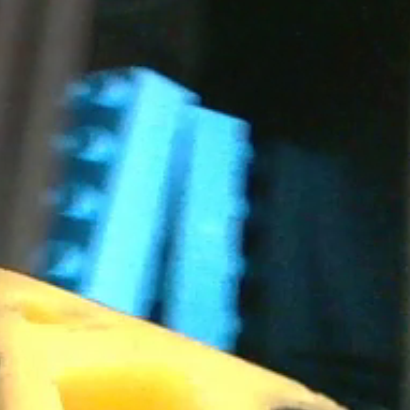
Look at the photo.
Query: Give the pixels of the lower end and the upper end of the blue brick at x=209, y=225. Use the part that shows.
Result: x=193, y=342 and x=224, y=112
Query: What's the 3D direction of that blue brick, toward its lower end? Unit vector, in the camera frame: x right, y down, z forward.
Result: (-0.16, 0.97, -0.15)
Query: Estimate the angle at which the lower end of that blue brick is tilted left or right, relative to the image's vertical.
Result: 8 deg left
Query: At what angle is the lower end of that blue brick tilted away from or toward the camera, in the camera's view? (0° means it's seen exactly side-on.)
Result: 8 deg toward
